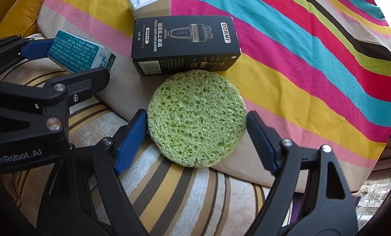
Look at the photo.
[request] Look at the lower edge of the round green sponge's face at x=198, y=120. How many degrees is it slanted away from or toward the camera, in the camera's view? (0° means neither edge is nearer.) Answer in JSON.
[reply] {"direction": "toward", "degrees": 2}
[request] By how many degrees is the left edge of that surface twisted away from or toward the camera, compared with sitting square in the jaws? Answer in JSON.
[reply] {"direction": "toward", "degrees": 4}
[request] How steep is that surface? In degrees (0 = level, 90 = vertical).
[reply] 3°
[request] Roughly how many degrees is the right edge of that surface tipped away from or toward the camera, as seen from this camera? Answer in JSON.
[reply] {"direction": "away", "degrees": 5}
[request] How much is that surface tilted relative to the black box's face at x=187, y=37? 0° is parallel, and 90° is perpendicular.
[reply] 3°
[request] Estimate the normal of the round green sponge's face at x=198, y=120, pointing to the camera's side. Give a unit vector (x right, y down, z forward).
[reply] x=0.06, y=-0.04, z=-1.00
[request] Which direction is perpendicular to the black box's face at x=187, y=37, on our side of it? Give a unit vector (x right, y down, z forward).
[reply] x=0.11, y=-0.02, z=-0.99
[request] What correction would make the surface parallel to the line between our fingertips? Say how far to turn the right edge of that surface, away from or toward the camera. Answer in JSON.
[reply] {"turn": "toward", "degrees": 7}
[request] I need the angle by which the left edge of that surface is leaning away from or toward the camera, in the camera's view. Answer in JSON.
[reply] {"direction": "toward", "degrees": 4}
